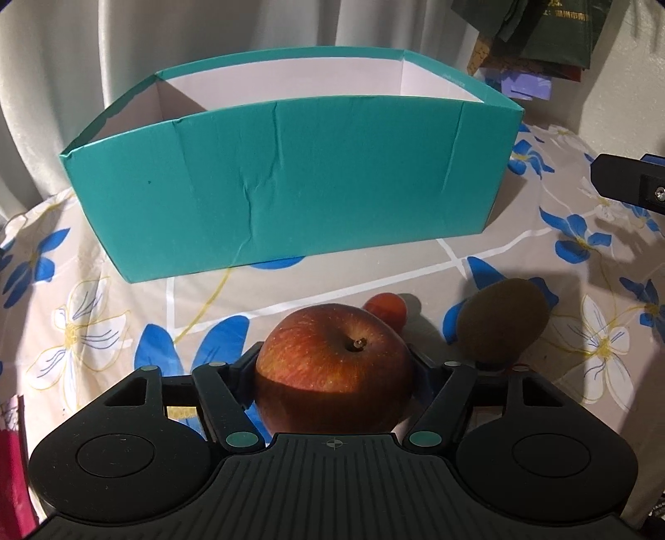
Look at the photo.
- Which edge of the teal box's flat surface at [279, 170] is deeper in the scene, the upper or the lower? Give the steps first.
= Normal (right, down, forward): x=0.21, y=0.74, z=-0.63
Result: Lower.
